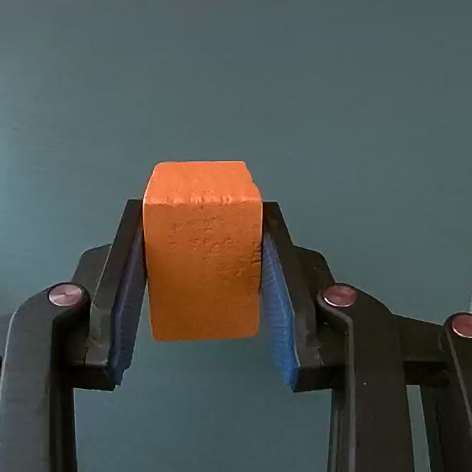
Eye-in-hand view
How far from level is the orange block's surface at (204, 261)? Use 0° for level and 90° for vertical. 52 degrees
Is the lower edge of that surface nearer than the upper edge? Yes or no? no
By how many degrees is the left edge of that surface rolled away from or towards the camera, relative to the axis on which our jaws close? 0 degrees
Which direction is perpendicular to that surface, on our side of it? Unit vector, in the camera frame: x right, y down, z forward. [0.09, 0.38, -0.92]
